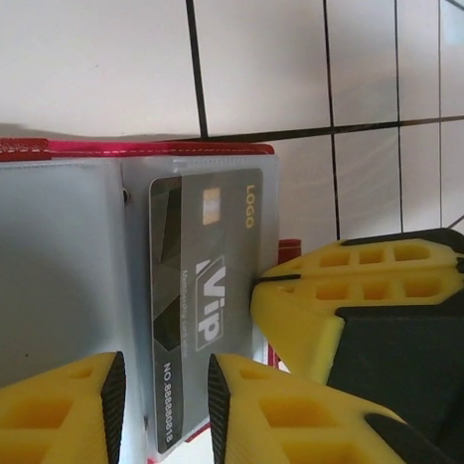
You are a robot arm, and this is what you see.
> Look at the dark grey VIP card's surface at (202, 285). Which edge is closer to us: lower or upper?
The upper edge.
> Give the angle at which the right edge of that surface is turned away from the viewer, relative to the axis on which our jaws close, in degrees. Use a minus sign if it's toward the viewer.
43
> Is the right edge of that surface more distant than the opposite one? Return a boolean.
True
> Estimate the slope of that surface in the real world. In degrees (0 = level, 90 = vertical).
5°.
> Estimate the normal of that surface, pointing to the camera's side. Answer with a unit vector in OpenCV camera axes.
(0.80, 0.12, -0.59)
